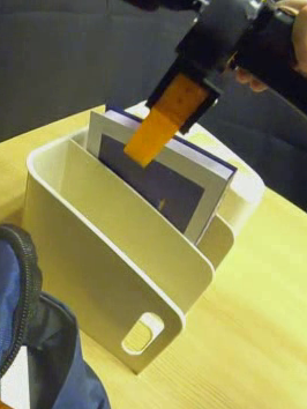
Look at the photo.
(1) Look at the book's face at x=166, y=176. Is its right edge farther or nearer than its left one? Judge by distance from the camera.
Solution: Nearer.
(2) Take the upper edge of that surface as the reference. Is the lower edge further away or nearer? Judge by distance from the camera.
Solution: Further away.
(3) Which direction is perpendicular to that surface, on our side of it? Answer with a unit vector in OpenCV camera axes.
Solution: x=-0.45, y=0.48, z=-0.76
